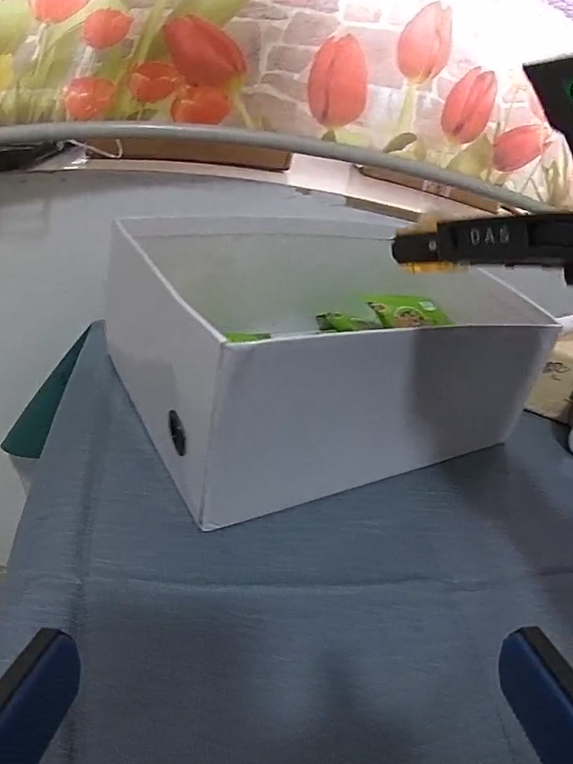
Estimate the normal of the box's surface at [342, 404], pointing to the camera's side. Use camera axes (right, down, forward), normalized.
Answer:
(0.49, 0.55, -0.68)
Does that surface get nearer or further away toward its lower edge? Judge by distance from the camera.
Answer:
Further away
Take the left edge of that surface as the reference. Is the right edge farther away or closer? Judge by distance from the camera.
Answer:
Farther away
